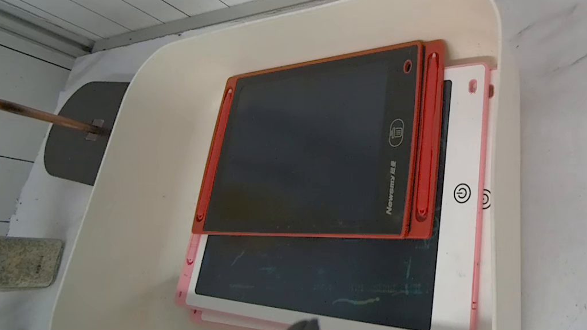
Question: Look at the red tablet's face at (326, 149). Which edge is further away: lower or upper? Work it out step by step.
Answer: Normal (right, down, forward): x=-0.72, y=-0.24, z=-0.66
Result: upper

